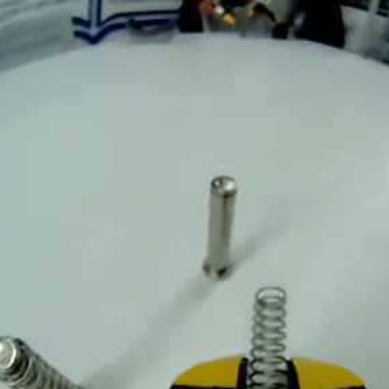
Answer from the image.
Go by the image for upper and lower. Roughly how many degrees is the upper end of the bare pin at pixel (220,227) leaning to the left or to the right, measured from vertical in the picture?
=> to the right by 5 deg
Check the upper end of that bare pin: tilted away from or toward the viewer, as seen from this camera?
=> toward the viewer
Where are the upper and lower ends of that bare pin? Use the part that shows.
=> (225,175) and (216,279)
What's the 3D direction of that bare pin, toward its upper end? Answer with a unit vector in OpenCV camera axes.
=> x=0.01, y=-0.79, z=-0.61
